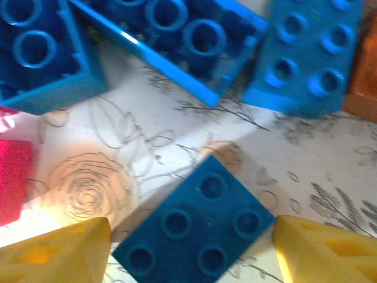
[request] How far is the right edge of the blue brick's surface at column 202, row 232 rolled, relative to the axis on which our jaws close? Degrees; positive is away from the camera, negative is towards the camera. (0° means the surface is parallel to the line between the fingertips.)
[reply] 3
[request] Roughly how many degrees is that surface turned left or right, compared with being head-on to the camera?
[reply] 6 degrees right
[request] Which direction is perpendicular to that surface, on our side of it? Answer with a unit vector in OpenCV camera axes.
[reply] x=0.04, y=-0.19, z=-0.98
